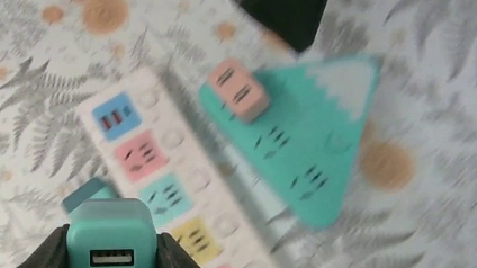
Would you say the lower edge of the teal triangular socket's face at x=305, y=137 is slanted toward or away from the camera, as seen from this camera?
toward the camera
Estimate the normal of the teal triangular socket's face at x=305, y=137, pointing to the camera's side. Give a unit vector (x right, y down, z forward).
[-0.09, -0.21, -0.97]
